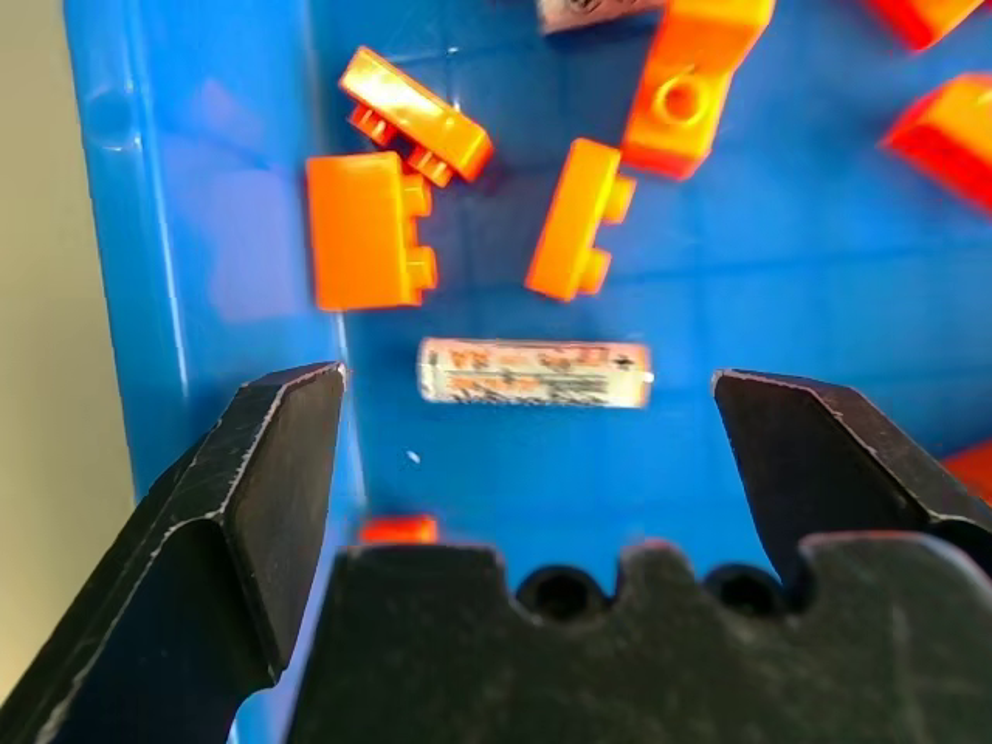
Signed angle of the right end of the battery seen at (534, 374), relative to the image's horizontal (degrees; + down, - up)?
1

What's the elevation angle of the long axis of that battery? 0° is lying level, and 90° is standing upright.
0°.

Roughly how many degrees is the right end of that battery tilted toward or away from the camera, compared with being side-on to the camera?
0°.

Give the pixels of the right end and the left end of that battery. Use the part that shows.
(653, 376) and (417, 372)

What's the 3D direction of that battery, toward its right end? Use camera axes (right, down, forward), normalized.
[1.00, 0.02, -0.07]

